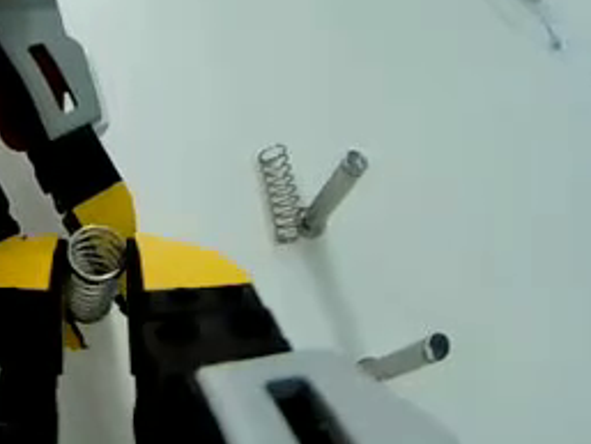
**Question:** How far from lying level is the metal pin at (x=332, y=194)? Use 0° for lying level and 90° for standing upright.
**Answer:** 89°

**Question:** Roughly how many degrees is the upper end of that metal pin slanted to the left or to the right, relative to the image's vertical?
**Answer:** Right by 36°

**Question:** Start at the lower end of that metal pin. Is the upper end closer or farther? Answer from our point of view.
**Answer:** Closer

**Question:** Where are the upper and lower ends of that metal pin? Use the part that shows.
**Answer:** (x=361, y=153) and (x=301, y=234)

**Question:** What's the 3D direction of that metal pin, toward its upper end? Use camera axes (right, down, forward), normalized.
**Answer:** [0.32, -0.44, -0.84]

